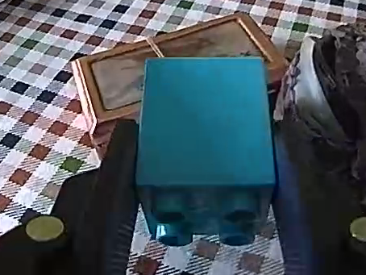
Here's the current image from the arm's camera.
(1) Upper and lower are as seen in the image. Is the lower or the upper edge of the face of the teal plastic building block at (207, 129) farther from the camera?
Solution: upper
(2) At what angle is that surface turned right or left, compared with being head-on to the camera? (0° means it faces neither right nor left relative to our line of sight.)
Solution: 5° left
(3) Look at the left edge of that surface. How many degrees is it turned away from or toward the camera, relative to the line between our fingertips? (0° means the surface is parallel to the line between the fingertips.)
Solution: 5° away
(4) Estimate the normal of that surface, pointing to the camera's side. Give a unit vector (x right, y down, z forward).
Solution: [-0.10, -0.52, -0.85]
